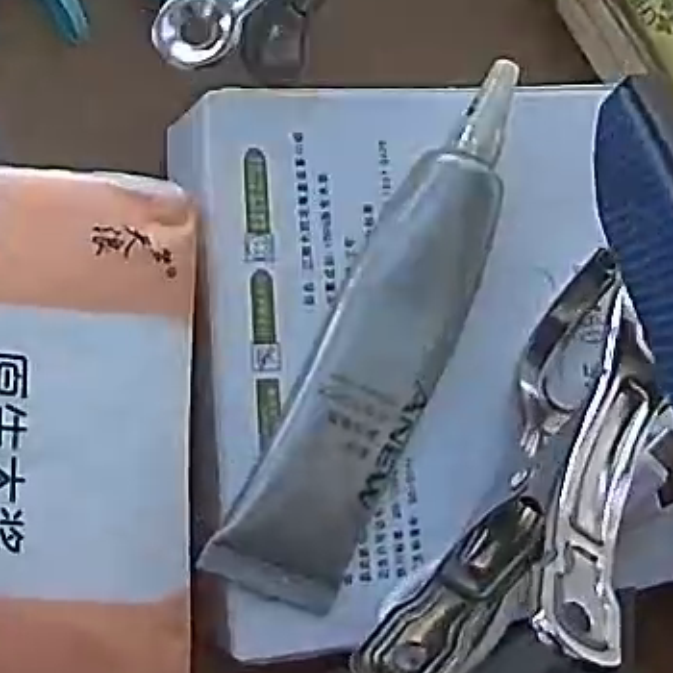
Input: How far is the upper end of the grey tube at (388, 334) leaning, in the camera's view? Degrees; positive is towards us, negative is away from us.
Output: -6
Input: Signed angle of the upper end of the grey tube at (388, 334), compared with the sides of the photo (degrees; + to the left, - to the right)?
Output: -25
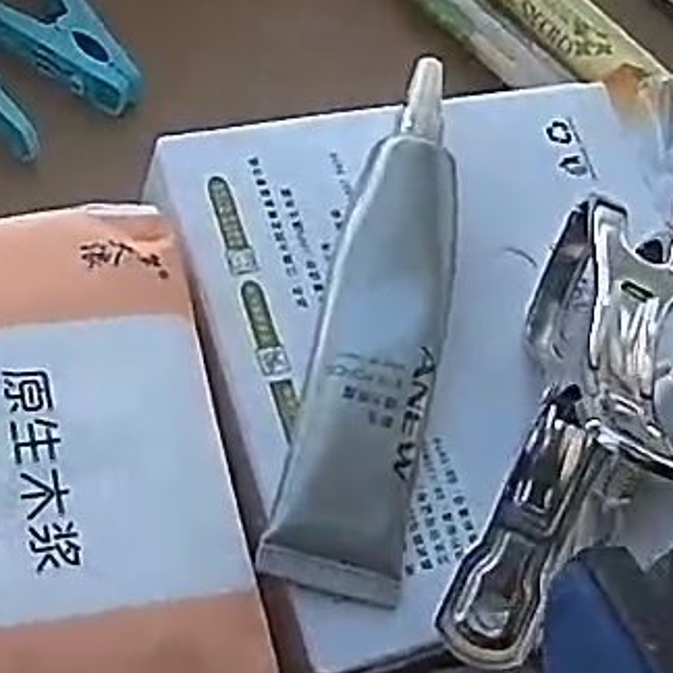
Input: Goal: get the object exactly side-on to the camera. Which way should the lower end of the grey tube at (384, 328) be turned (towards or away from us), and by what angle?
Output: Turn it away from us by 23 deg.
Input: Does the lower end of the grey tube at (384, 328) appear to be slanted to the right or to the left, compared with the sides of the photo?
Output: To the left.
